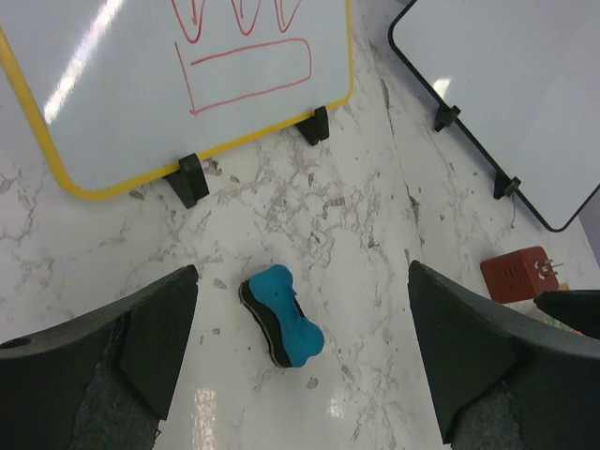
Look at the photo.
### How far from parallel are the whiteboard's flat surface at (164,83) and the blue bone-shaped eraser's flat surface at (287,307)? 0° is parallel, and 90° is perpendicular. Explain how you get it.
Normal (right, down, forward): x=0.76, y=0.21, z=-0.61
Other normal: x=0.50, y=-0.38, z=-0.78
Result: 39°.

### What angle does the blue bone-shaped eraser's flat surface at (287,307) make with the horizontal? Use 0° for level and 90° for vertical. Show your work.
Normal (right, down, forward): x=0.50, y=-0.38, z=-0.78
Up: x=0.53, y=-0.35, z=-0.77
Result: 3°.

